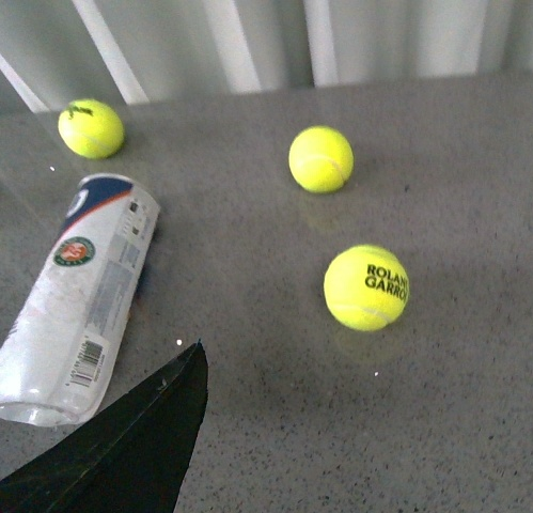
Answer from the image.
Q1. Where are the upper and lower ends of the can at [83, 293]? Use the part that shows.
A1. [122, 176] and [41, 425]

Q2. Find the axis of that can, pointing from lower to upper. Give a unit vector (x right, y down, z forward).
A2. [0.03, -0.81, 0.59]

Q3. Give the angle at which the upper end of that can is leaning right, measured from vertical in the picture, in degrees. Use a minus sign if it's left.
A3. 18

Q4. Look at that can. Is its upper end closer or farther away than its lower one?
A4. farther away

